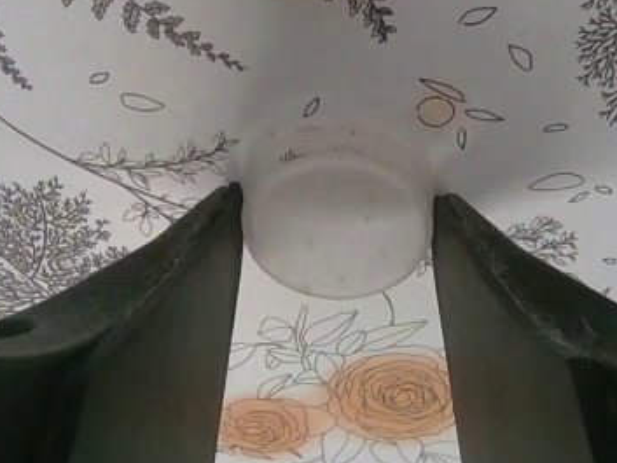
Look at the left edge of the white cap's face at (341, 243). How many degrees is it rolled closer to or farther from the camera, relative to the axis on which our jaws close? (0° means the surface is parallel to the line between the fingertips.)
closer by 3°
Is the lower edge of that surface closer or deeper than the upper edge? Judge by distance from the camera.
deeper
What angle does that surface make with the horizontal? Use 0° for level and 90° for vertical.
5°
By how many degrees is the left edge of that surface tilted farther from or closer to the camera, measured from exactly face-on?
closer by 4°
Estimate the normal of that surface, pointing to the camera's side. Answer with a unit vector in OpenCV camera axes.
[0.01, 0.70, -0.71]
